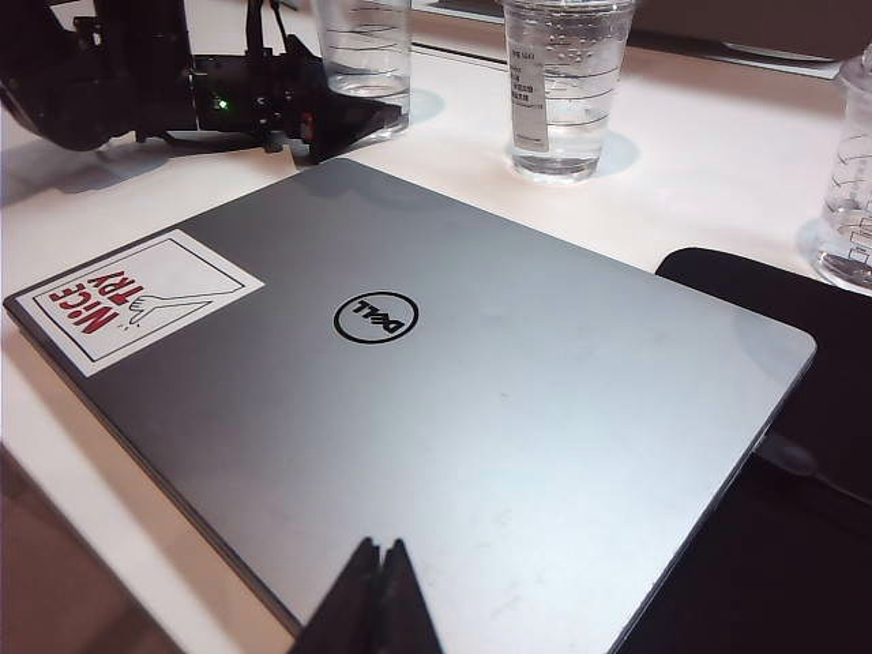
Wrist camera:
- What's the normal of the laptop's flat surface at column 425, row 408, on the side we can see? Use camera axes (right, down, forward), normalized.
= x=-0.05, y=-0.78, z=-0.63
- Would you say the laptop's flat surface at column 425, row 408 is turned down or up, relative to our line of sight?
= up
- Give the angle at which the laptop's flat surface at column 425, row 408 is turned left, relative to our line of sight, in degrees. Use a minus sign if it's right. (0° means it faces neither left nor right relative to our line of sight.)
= 5
